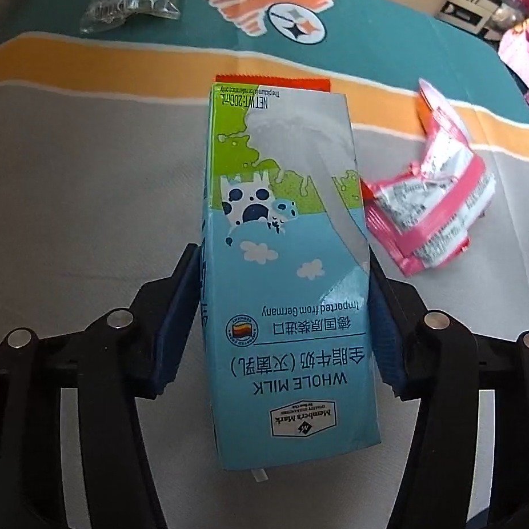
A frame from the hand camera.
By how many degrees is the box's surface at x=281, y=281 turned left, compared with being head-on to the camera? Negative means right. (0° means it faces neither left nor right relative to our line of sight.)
-10
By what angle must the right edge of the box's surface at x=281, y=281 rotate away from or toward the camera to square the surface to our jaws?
turn it 8 degrees toward the camera
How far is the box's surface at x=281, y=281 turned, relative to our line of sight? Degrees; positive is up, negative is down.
0
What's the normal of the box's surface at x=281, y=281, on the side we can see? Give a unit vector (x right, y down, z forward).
[0.12, -0.05, -0.99]
